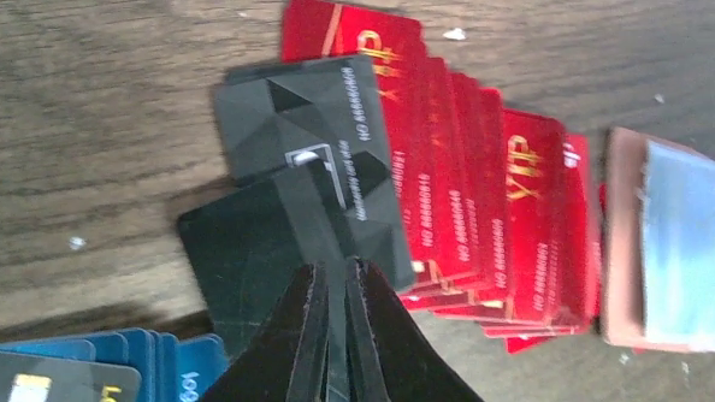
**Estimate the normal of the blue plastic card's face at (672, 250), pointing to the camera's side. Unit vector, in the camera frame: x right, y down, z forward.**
[0.43, 0.02, -0.90]

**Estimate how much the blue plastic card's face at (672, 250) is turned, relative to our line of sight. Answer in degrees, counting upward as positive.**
-5

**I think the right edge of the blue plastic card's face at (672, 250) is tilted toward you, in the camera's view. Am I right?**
No.

